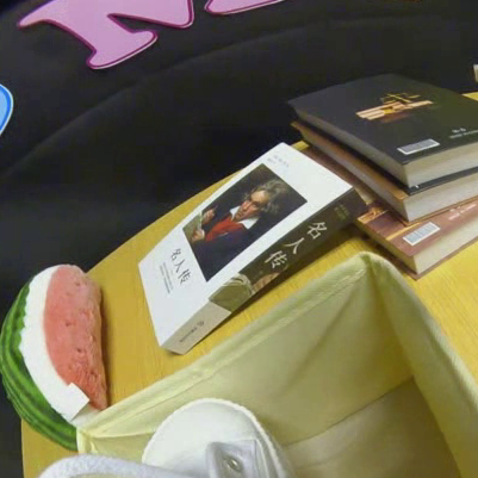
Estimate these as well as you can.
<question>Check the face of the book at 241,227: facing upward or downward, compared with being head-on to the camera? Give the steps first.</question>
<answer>Normal (right, down, forward): (-0.62, -0.52, -0.59)
Result: Upward</answer>
